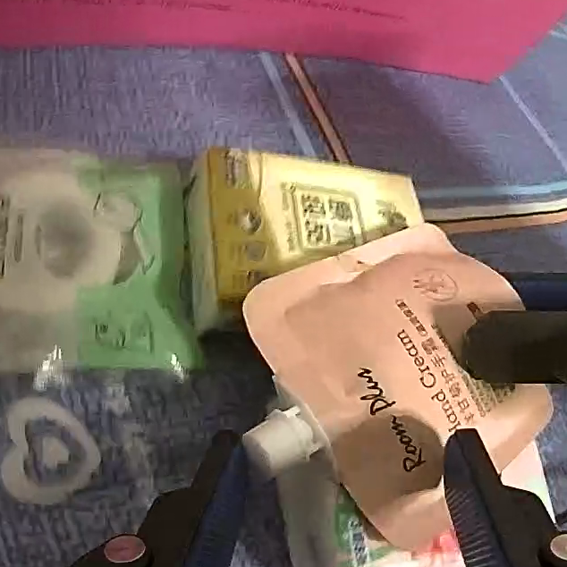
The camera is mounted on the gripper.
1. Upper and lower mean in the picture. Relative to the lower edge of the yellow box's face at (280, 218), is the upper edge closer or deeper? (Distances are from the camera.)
Deeper.
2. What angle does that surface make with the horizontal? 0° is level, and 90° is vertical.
1 degree.
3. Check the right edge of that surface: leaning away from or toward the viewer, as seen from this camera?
Away.
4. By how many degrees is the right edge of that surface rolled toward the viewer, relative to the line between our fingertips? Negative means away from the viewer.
-25
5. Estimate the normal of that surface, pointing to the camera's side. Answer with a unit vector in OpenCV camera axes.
x=0.34, y=-0.47, z=-0.81
